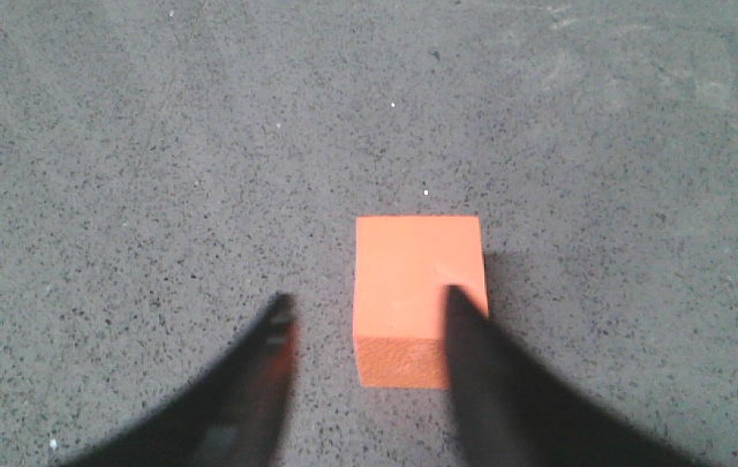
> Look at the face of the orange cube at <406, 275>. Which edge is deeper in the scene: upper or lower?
Upper.
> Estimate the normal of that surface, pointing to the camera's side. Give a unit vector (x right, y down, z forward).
[-0.04, -0.56, -0.82]
